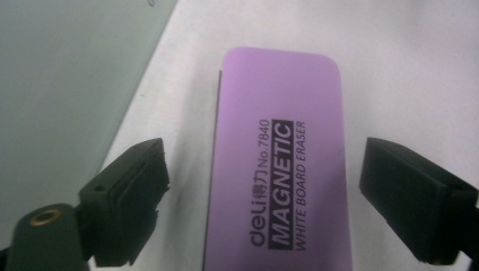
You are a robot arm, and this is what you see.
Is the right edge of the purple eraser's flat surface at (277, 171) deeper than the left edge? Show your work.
Normal (right, down, forward): x=0.10, y=-0.28, z=-0.96
Result: yes
